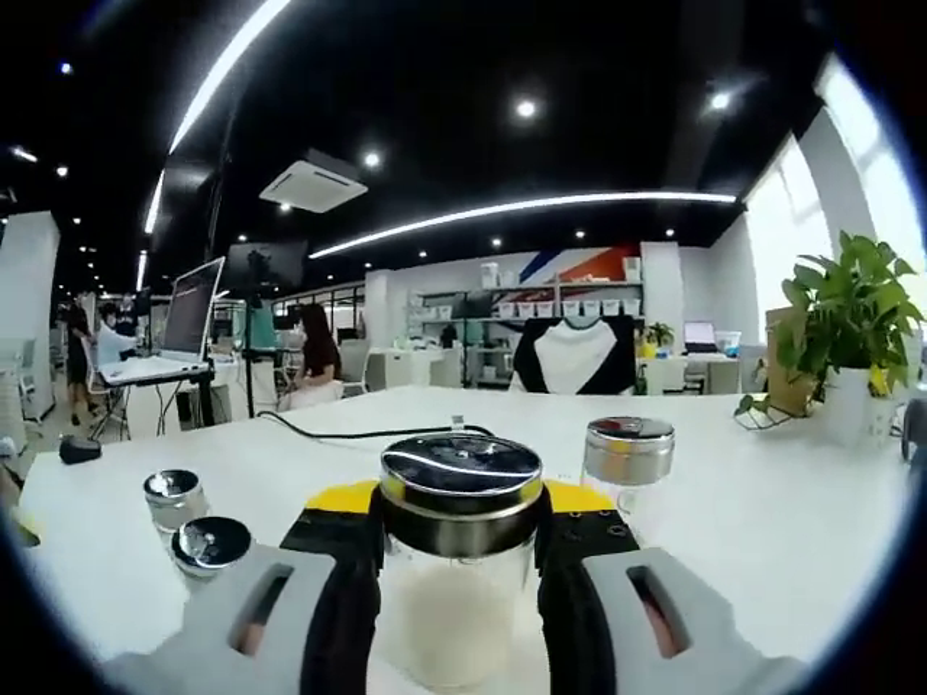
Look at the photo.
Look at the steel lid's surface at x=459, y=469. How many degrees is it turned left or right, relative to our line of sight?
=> Right by 6 deg
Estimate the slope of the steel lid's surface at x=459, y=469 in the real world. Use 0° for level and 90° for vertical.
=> 6 deg
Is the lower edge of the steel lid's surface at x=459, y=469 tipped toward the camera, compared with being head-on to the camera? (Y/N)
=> Y
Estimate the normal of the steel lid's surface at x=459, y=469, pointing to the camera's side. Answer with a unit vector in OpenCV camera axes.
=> [0.05, -0.99, -0.12]
